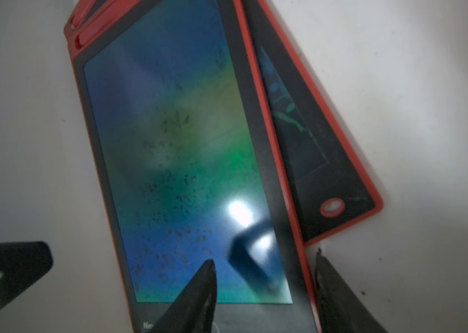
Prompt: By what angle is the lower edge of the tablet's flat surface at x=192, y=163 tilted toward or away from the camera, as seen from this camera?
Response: Away from the camera by 5°.

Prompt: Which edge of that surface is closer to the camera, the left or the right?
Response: The right edge.

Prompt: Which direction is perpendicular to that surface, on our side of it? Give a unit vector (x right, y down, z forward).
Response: x=-0.49, y=0.08, z=-0.87

